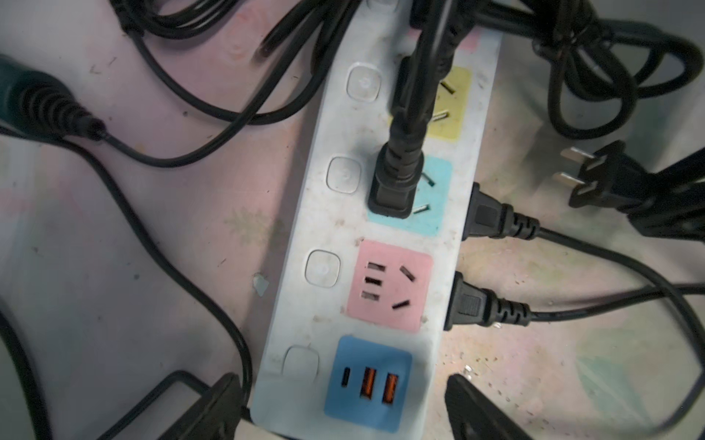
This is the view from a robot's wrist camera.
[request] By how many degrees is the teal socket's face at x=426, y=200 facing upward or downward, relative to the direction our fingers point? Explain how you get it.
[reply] Normal (right, down, forward): (0.01, -0.11, -0.99)
Fingers: (-0.03, -0.40, 0.92)
Result: Up by 30 degrees.
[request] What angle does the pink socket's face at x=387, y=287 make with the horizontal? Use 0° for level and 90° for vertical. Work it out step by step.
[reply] Normal (right, down, forward): (0.01, -0.11, -0.99)
Up: (0.02, -0.10, -0.99)
Result: 1 degree.
